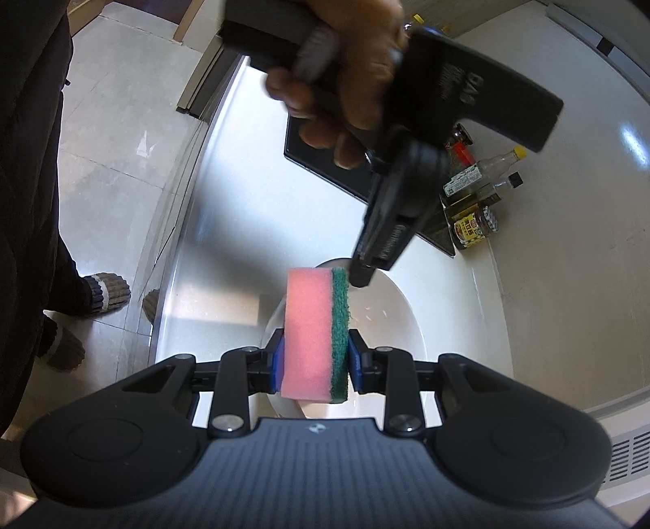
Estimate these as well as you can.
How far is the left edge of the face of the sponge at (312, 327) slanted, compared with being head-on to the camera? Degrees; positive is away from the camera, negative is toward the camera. 8
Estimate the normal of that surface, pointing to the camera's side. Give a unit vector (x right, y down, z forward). x=-0.09, y=-0.30, z=-0.95
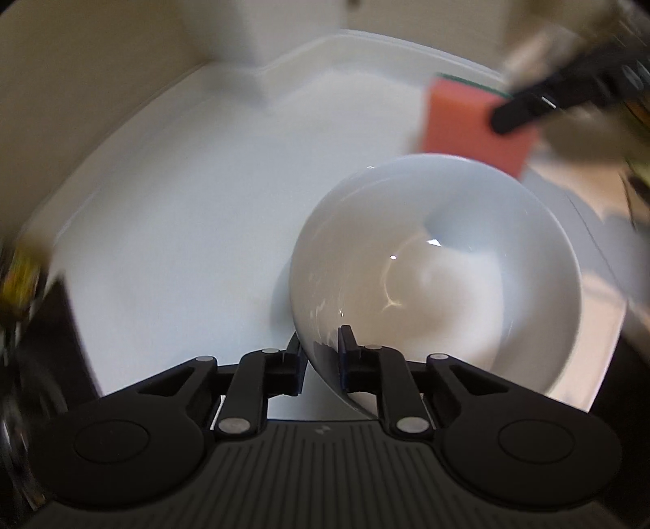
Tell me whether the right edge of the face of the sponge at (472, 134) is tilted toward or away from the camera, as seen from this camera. toward the camera
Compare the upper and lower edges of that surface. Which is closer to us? the upper edge
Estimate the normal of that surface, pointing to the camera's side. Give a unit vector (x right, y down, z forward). x=-0.49, y=0.71, z=-0.51
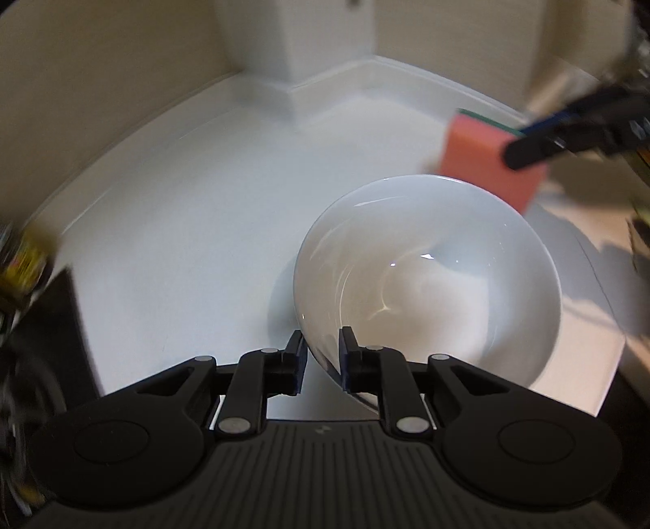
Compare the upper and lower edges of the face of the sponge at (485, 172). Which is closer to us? the upper edge
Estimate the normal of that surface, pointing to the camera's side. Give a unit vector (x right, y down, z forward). x=-0.43, y=0.48, z=-0.77
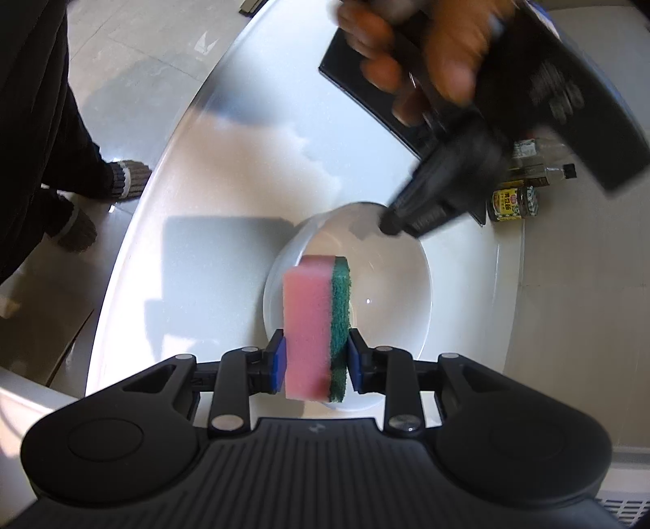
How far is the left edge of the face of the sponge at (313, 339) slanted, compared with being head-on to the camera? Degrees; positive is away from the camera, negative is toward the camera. 8
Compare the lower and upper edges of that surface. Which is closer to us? the upper edge
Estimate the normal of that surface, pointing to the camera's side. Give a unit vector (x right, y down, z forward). x=-0.09, y=0.10, z=-0.99
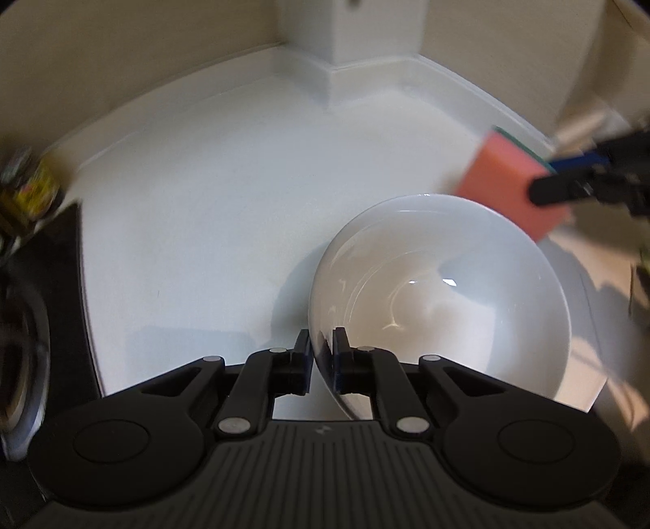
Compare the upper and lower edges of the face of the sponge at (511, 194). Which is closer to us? the upper edge
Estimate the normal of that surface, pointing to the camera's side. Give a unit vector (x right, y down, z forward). x=-0.58, y=0.48, z=-0.66
